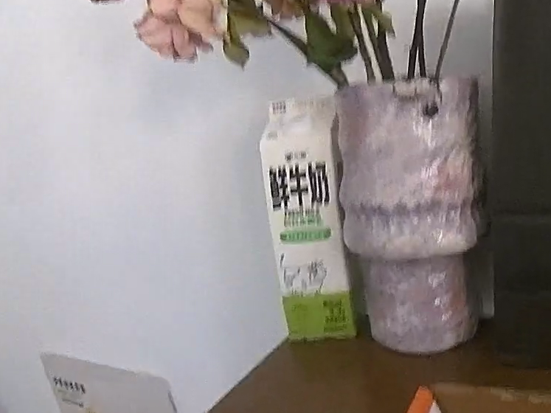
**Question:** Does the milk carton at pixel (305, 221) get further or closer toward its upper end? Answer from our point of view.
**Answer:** Closer

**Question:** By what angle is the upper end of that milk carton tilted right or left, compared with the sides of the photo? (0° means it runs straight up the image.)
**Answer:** Left by 6 deg

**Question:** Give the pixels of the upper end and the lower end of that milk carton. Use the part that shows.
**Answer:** (297, 99) and (320, 342)

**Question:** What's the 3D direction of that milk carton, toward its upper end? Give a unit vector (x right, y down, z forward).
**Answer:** (-0.11, -0.98, -0.15)

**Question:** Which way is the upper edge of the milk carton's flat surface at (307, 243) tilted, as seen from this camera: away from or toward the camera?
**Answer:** Toward

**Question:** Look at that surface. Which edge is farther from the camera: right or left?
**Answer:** Left

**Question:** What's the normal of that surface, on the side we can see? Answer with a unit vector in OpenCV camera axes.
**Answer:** (-0.33, 0.20, -0.92)

